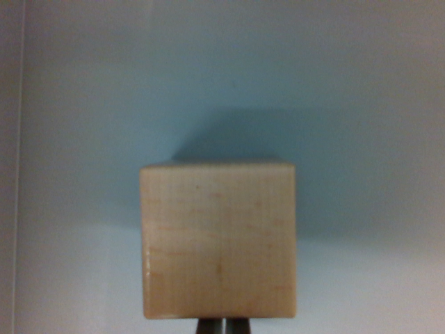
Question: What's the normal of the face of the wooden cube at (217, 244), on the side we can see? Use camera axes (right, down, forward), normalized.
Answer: (-0.06, 0.05, -1.00)

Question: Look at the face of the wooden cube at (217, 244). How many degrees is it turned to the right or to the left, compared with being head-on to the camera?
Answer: to the left by 4°

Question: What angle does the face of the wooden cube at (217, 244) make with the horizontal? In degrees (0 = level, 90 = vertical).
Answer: 1°

